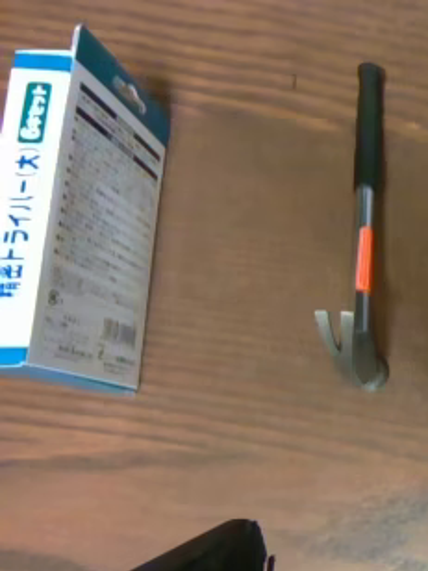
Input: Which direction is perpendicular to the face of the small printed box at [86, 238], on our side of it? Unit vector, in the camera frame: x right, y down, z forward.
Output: [0.92, -0.01, -0.39]
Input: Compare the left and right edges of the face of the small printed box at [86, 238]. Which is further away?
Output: right
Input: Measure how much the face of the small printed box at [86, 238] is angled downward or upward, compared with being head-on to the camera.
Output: up by 3 deg
